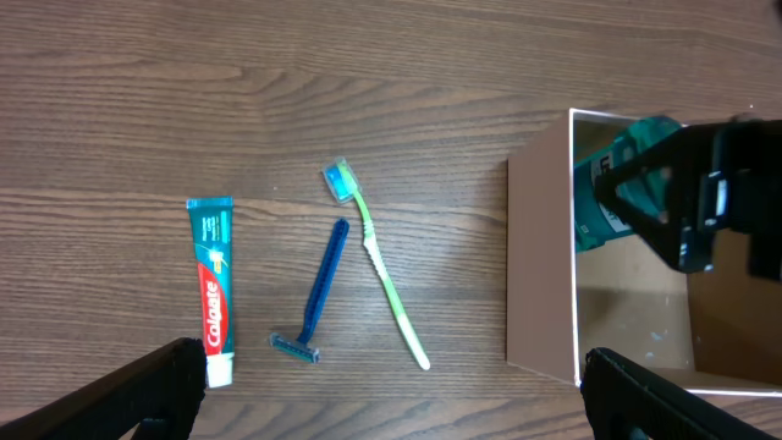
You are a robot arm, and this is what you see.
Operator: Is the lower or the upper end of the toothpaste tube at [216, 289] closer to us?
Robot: the lower end
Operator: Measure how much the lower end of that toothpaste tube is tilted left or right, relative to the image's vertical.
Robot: 4 degrees right
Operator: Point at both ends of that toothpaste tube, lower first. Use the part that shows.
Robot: [223, 385] and [209, 197]
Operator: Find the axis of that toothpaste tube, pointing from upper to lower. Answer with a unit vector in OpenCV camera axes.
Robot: x=0.19, y=0.94, z=-0.28
